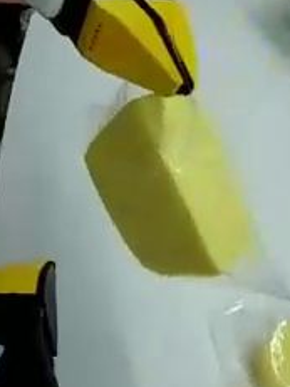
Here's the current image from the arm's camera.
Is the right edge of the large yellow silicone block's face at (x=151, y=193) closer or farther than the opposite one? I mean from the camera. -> Closer.
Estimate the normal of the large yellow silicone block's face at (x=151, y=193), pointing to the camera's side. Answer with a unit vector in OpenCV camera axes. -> (-0.73, 0.34, -0.60)
